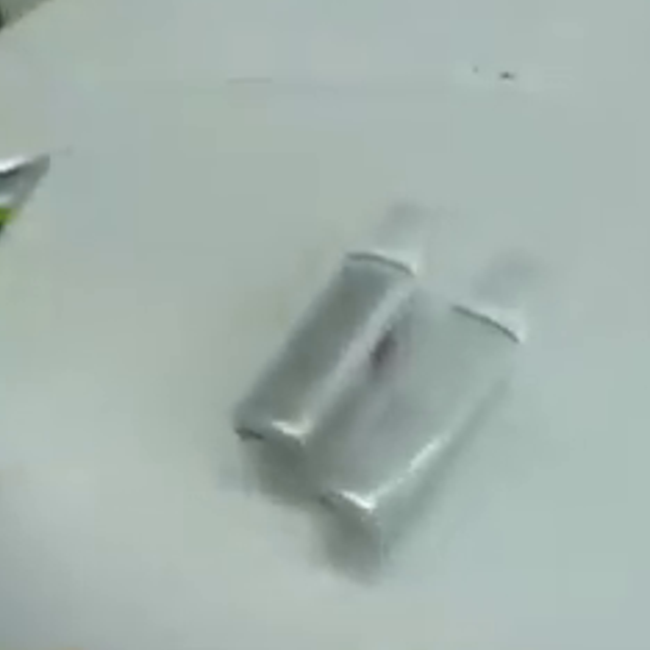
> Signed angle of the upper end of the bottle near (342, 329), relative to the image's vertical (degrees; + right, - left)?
36
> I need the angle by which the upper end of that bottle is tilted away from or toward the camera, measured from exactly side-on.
Away from the camera by 34°.
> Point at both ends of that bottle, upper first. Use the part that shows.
(426, 212) and (257, 445)
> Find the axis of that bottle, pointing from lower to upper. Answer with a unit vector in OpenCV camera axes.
x=0.51, y=-0.68, z=0.52
